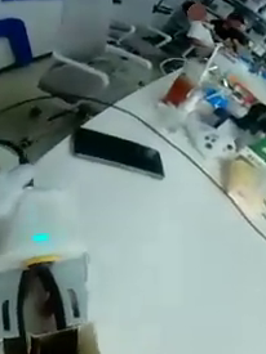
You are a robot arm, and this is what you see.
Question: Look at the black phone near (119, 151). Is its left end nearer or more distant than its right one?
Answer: Nearer

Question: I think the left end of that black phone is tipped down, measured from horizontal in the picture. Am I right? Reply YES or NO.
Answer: NO

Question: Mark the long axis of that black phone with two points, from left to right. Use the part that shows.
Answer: (71, 139) and (167, 167)

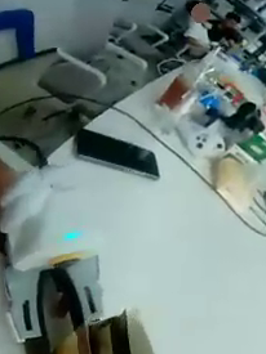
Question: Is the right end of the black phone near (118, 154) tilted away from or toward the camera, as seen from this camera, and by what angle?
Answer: Away from the camera by 22 degrees

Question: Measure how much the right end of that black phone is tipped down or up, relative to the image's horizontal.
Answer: Down by 17 degrees

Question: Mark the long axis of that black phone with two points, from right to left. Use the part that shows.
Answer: (162, 169) and (74, 141)

